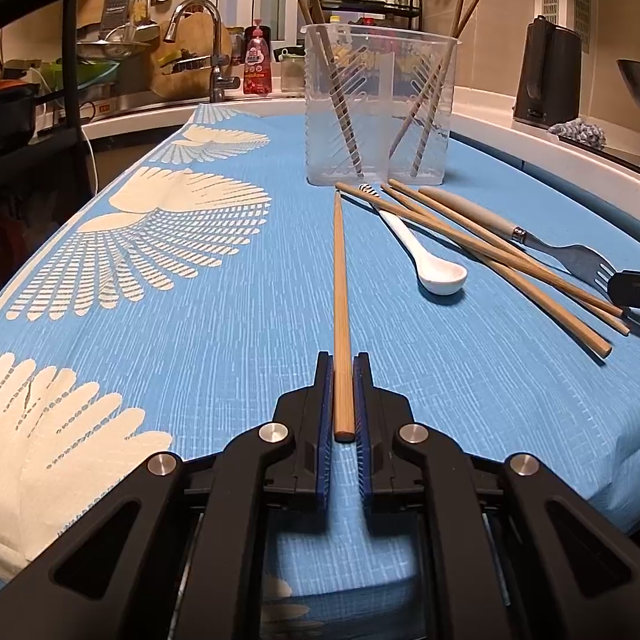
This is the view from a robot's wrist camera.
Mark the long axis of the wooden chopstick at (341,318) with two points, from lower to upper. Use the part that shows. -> (345,443) and (337,192)
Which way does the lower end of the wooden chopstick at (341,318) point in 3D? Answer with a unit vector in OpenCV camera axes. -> x=-0.03, y=0.60, z=-0.80
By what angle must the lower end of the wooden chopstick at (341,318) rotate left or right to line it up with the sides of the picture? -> Turn it left by 2°.
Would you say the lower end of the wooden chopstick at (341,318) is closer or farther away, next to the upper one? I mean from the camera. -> Closer.
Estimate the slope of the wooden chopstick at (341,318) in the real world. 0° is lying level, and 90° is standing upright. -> 2°.
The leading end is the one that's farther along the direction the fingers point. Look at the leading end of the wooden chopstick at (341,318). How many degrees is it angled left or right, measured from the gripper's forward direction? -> Left by 1°.
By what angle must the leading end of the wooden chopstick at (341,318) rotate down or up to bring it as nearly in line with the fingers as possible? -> Turn it down by 14°.
